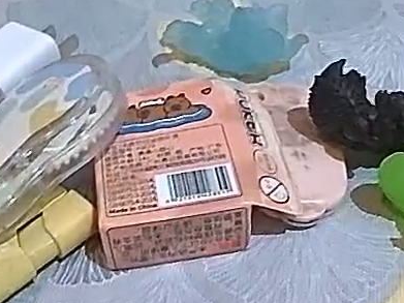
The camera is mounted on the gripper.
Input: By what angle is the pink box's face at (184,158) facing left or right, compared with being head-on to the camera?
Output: 5 degrees left
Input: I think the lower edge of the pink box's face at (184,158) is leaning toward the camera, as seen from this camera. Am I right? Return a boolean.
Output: true
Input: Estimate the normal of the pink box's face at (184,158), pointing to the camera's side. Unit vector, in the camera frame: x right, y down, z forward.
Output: (-0.04, -0.71, -0.70)
